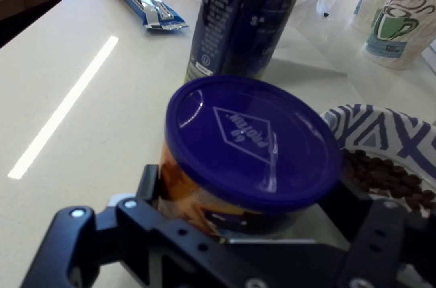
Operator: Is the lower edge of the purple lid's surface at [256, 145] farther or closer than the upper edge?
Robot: closer
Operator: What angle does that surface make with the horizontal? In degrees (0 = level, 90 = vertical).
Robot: 2°
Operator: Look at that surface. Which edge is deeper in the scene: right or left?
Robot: right
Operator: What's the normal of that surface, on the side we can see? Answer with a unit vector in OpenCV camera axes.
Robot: [0.24, -0.67, -0.70]
